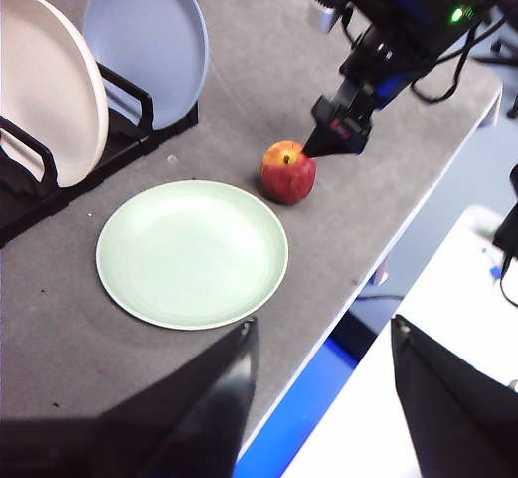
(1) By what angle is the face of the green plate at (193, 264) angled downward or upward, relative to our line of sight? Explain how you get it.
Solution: Normal (right, down, forward): [0.08, -0.59, -0.81]
Result: upward by 33°
